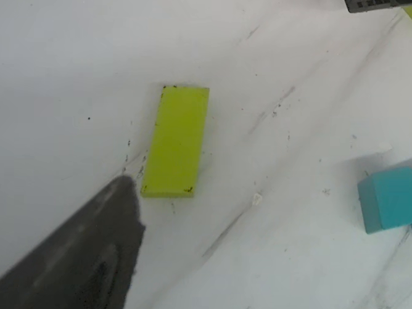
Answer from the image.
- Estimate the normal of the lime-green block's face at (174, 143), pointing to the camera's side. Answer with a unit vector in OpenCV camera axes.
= [-0.01, -0.22, -0.98]
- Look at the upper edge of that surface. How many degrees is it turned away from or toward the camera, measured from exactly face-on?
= Away by 14°
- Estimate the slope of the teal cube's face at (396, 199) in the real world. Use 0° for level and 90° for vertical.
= 1°
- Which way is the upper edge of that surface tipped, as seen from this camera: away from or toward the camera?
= Away
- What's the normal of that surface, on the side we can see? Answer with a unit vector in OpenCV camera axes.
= [0.01, -0.22, -0.98]
